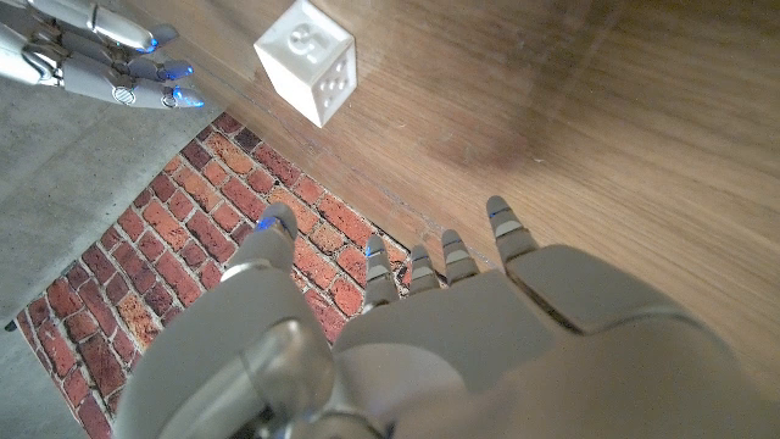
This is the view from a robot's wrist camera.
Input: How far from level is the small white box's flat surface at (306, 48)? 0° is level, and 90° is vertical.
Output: 82 deg
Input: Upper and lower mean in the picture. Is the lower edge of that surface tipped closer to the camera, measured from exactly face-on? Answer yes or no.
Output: yes
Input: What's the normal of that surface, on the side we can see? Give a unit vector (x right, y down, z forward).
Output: [0.01, -0.10, -1.00]
